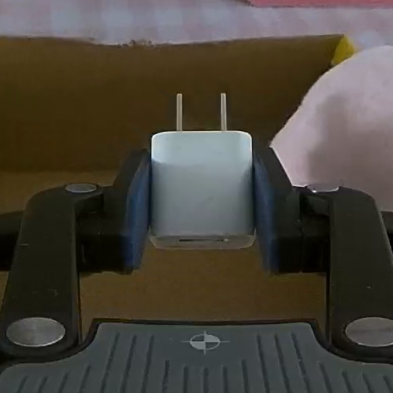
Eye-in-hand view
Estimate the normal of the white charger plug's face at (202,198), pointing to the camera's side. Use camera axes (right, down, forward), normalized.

(-0.06, -0.14, -0.99)

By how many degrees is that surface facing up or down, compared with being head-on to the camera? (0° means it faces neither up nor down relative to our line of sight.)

8 degrees up

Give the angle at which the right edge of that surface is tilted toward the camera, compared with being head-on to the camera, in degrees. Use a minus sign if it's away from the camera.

3

